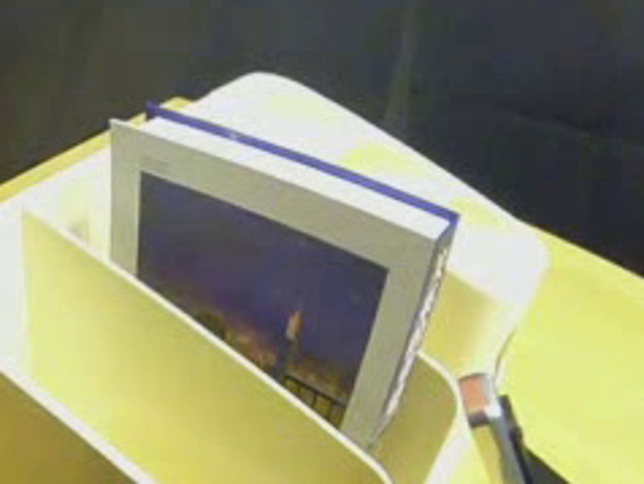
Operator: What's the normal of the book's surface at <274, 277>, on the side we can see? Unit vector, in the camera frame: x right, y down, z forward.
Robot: (-0.46, 0.38, -0.80)
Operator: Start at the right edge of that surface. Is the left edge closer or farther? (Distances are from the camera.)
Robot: farther
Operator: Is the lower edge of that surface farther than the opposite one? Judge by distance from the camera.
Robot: yes
